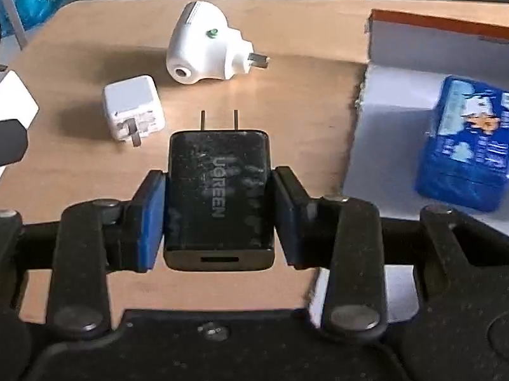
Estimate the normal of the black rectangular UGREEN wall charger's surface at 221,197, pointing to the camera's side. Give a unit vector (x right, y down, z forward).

x=-0.01, y=-0.45, z=-0.89

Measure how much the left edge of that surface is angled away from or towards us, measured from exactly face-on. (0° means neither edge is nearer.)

Away by 4 degrees

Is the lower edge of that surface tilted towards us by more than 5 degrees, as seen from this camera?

Yes

